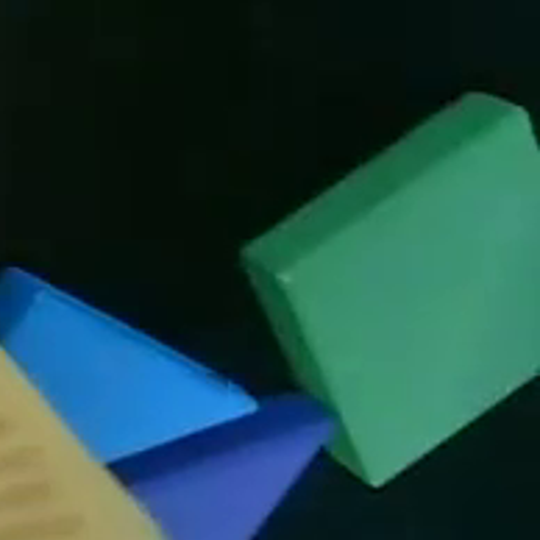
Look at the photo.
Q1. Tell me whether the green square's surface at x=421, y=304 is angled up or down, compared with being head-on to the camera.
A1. down

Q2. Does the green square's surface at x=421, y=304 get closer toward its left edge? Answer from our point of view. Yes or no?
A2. yes

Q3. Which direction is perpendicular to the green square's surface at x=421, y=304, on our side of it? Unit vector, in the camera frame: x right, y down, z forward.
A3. (0.57, 0.37, -0.73)

